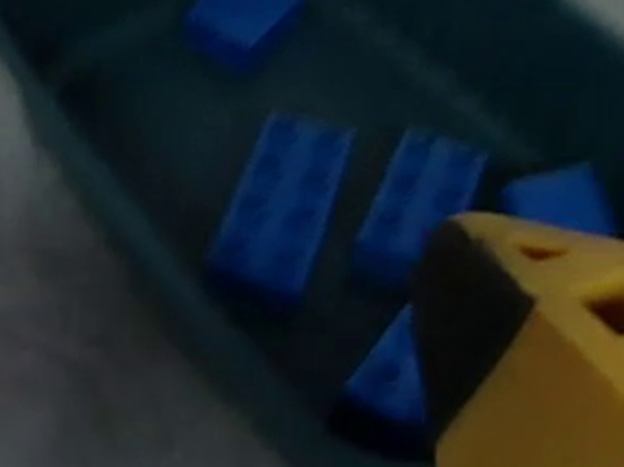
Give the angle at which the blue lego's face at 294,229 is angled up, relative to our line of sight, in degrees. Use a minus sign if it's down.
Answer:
32
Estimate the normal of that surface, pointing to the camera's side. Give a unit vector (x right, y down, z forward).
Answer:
(0.10, -0.53, -0.84)
